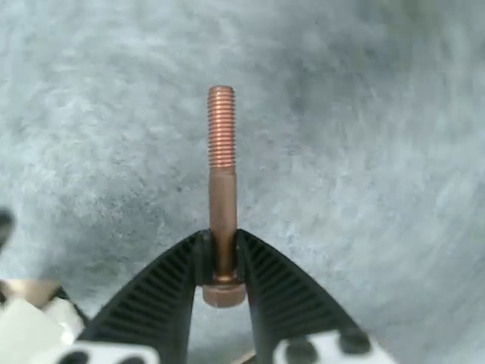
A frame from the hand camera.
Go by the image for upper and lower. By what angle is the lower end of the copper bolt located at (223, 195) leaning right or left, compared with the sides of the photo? Right by 2 degrees.
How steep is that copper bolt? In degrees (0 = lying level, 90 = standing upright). 20 degrees.
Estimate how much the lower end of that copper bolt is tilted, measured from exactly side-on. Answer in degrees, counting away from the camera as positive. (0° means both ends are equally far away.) 6
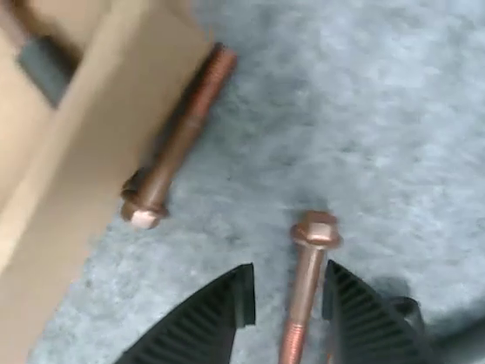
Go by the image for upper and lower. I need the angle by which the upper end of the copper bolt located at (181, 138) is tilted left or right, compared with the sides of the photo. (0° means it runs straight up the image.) Right by 29 degrees.
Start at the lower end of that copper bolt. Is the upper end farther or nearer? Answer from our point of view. Nearer.
